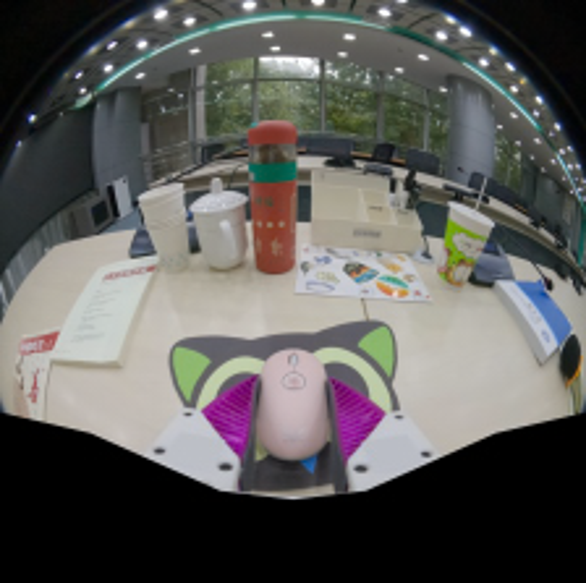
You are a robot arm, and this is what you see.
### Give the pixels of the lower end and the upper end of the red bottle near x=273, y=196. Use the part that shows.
x=275, y=273 and x=273, y=121

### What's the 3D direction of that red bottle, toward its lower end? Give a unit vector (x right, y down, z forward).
(-0.01, 0.81, 0.58)

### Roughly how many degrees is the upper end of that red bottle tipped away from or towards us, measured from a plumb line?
3 deg away

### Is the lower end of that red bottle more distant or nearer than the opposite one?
More distant

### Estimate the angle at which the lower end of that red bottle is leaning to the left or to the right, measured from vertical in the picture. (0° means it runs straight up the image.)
1 deg right

